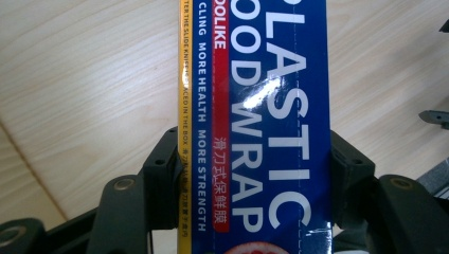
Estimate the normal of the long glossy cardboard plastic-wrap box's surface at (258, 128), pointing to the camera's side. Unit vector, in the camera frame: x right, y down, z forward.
[0.06, -0.10, -0.99]
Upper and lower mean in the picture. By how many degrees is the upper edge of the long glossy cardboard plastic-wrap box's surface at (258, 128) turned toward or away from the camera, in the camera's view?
Away by 5 degrees.
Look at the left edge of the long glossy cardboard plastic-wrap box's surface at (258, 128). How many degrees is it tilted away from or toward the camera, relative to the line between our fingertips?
Toward by 3 degrees.
